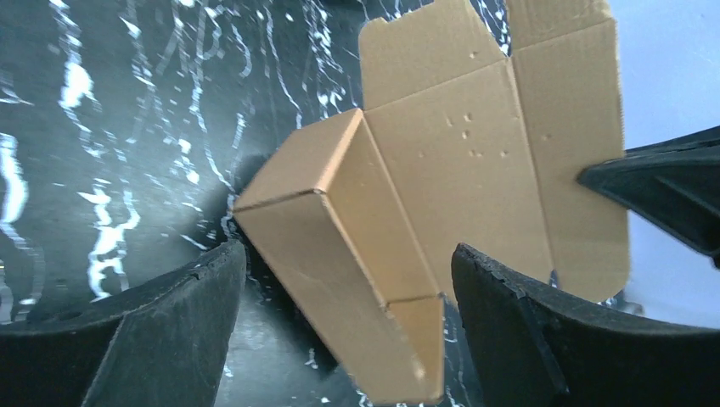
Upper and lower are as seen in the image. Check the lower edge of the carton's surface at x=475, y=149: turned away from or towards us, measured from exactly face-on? Away from us.
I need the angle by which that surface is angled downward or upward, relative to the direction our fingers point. 17 degrees upward.
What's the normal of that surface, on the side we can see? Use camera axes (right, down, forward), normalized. [-0.18, 0.54, -0.82]
